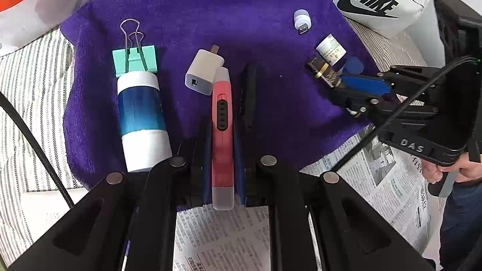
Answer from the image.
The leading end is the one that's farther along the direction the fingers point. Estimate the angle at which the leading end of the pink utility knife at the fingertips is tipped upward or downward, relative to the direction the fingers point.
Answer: 45° upward
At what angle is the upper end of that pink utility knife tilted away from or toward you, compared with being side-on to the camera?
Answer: 12° away from me
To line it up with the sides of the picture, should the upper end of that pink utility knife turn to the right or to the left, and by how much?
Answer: 0°
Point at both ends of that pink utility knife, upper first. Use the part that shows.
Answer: <222, 67> and <221, 210>
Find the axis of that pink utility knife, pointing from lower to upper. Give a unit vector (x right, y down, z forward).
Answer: [-0.03, -0.98, 0.20]
